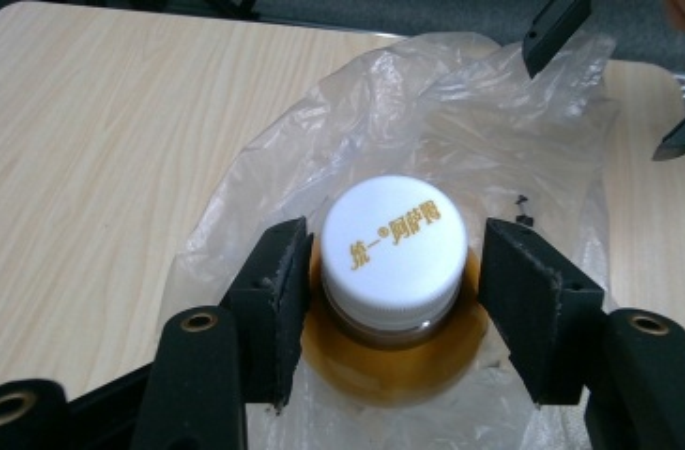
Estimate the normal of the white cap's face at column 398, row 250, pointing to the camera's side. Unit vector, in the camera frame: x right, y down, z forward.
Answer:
x=-0.12, y=-0.35, z=-0.93
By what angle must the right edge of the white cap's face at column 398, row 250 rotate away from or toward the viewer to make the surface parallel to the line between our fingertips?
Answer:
Turn it 5° away from the viewer.
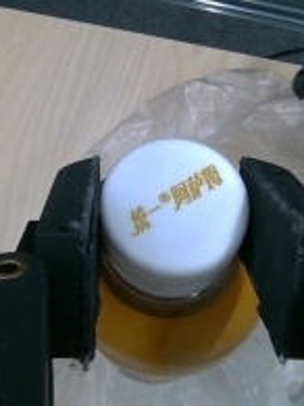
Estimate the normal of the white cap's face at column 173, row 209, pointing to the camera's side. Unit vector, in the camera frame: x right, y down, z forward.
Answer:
x=0.02, y=-0.40, z=-0.92
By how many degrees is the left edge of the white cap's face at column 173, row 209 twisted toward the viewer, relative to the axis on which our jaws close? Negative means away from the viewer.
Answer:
-1
